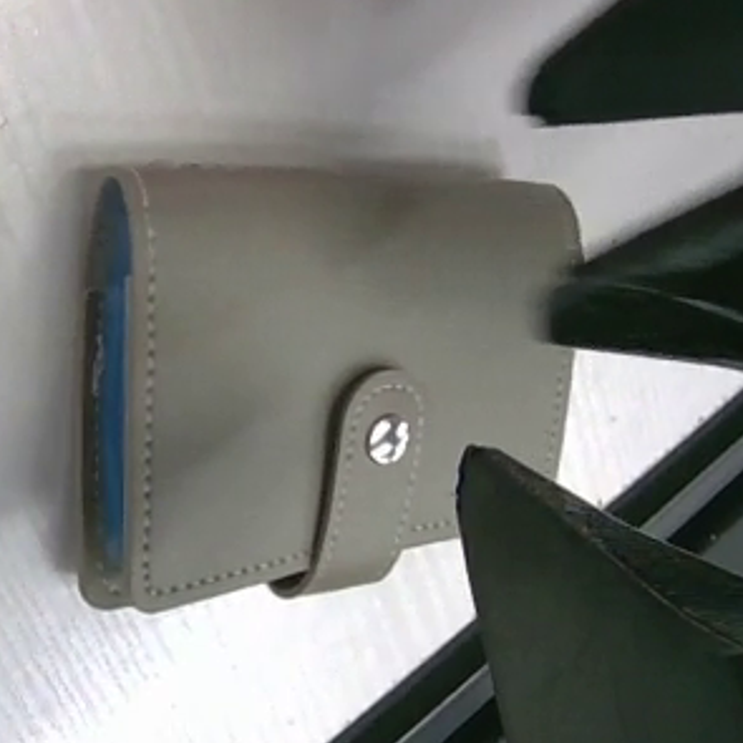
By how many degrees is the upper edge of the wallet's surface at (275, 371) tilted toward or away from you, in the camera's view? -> toward me by 15°
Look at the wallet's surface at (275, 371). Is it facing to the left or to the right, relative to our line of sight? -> to the right
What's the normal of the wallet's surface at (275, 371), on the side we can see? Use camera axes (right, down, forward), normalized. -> (0.63, 0.21, -0.75)
